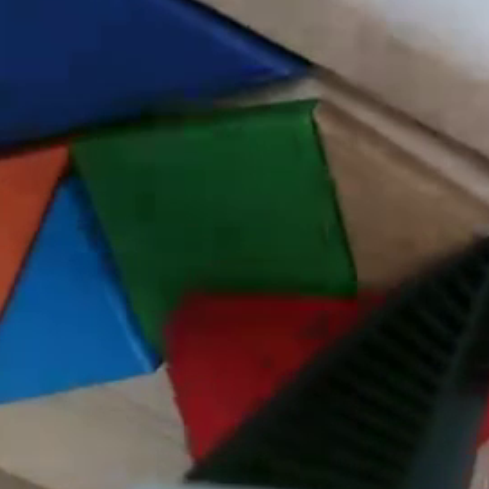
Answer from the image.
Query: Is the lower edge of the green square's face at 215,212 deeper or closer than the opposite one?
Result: deeper
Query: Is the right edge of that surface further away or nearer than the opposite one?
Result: nearer
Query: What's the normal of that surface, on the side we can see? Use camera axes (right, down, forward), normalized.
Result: x=-0.31, y=0.50, z=-0.81
